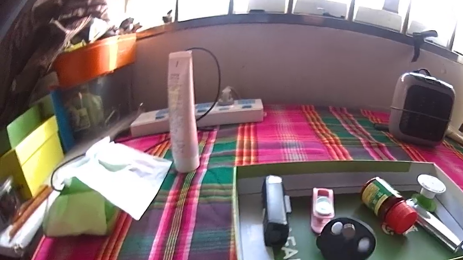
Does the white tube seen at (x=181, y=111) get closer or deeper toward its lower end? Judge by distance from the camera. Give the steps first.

Ends: lower (x=188, y=172); upper (x=180, y=51)
Axis, upper to lower (right, down, forward): [0.04, 0.95, 0.31]
Result: Deeper

